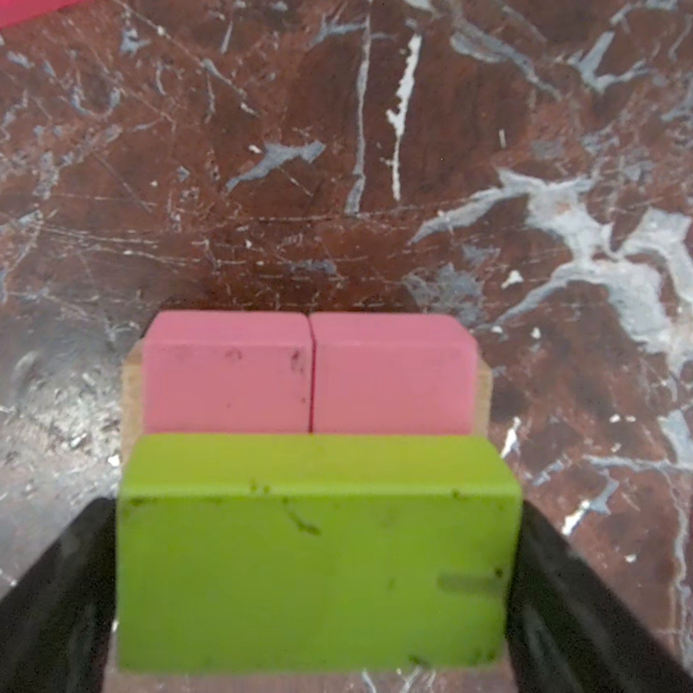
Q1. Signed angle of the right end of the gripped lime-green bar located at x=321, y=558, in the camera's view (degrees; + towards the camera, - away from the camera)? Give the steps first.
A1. Ends: right x=533, y=554; left x=111, y=561
Axis, left to right (right, down, forward): (0.99, 0.01, 0.16)
Result: -7

